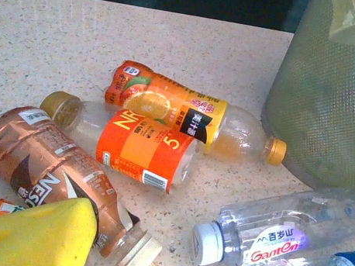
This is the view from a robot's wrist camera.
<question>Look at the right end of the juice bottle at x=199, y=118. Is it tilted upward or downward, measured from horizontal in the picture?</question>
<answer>Downward</answer>
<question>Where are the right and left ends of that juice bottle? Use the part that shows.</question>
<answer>x=282, y=160 and x=113, y=75</answer>
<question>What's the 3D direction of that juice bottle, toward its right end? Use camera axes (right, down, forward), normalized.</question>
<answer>(0.89, 0.45, -0.01)</answer>
